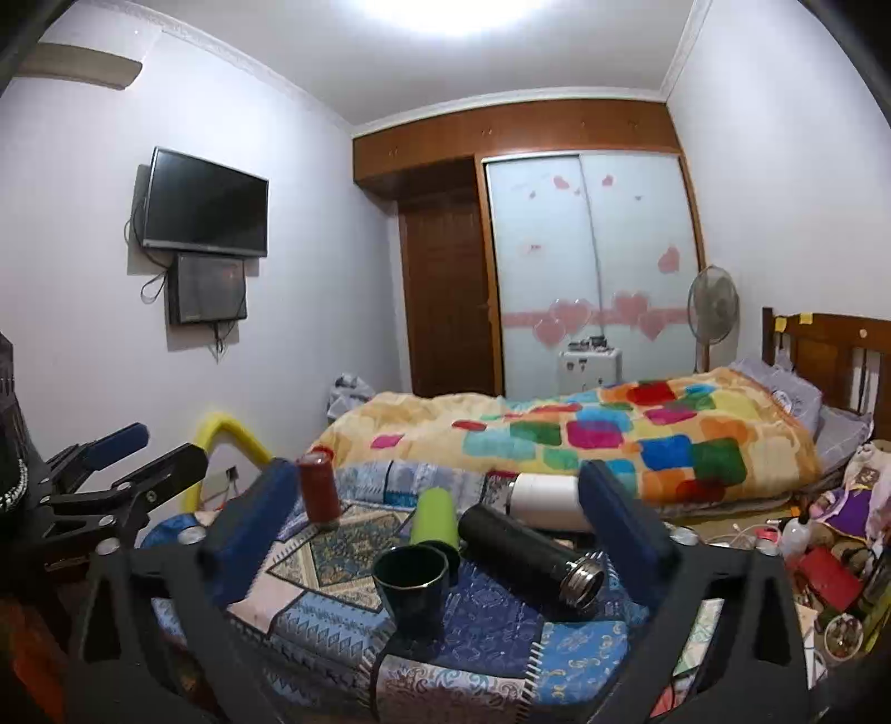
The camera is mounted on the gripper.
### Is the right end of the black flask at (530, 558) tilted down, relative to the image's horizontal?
Yes.

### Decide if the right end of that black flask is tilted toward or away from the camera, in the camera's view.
Toward.

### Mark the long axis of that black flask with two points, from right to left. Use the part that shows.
(598, 597) and (463, 514)

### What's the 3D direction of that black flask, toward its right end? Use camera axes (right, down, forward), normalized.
[0.52, 0.05, -0.85]

